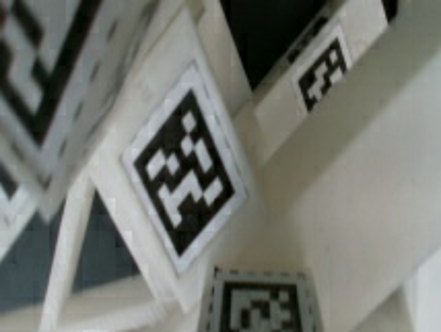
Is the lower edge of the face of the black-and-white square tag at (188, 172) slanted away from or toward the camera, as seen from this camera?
away
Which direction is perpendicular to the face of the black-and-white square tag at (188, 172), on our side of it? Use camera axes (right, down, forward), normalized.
(-0.04, 0.31, -0.95)
